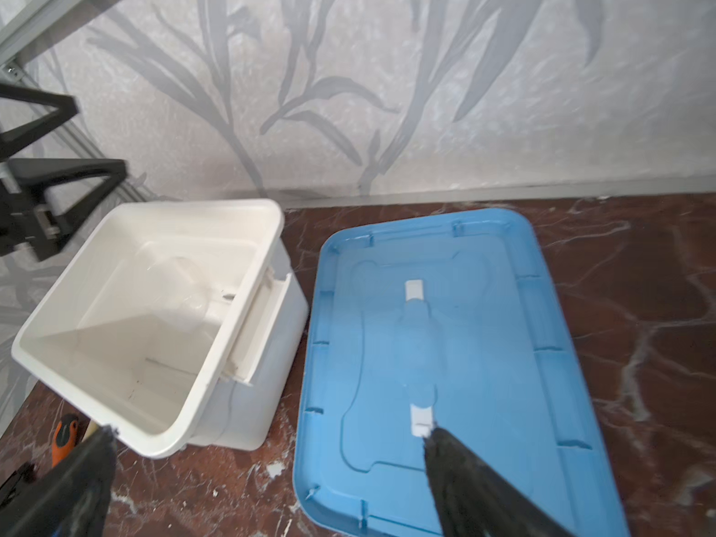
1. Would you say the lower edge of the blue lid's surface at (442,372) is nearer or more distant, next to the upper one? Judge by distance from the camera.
nearer
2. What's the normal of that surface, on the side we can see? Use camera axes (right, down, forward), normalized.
(-0.21, -0.55, -0.81)
